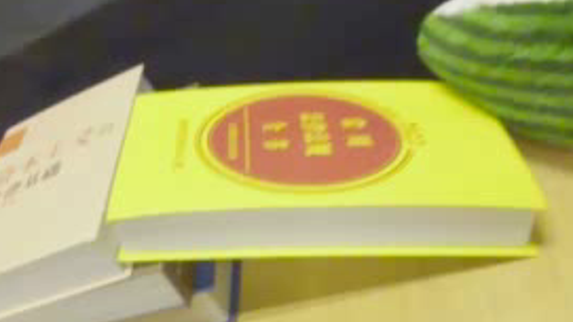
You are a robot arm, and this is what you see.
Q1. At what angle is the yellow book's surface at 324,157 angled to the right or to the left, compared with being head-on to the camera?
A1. To the left by 3 deg

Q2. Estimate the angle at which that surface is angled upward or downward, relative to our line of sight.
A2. Upward by 60 deg

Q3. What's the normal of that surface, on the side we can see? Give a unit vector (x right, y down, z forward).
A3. [-0.06, -0.86, -0.50]

